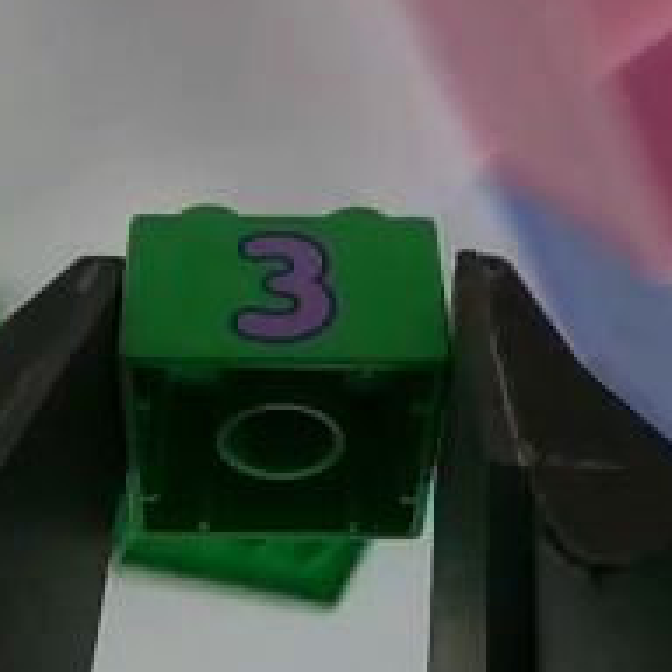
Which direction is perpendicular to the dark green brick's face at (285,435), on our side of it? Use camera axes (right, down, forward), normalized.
[0.05, 0.71, -0.70]
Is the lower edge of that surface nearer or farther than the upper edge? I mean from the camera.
farther
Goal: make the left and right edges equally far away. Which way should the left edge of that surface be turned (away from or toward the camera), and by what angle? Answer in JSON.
{"turn": "away", "degrees": 2}
